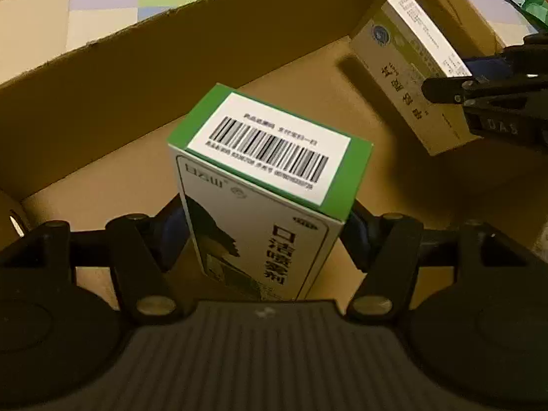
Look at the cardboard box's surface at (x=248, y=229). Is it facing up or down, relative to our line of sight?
down

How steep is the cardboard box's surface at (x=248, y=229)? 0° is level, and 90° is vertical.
79°

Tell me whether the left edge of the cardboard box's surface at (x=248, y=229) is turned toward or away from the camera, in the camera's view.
away

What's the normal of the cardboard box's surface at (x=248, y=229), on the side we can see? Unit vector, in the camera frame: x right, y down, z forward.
[-0.42, 0.77, -0.48]

